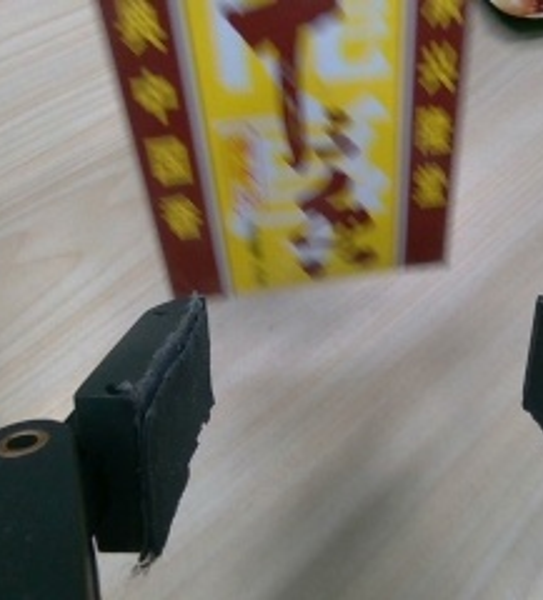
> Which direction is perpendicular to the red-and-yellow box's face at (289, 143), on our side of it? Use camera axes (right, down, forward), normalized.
x=0.05, y=0.48, z=-0.88
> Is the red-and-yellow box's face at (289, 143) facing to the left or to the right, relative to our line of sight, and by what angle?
to the right by 4°
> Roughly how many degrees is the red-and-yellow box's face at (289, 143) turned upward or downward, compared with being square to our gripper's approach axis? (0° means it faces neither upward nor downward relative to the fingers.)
downward by 11°
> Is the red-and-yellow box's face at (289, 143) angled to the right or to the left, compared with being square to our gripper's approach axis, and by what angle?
to the right by 7°
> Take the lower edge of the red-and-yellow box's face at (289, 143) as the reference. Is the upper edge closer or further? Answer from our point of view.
closer
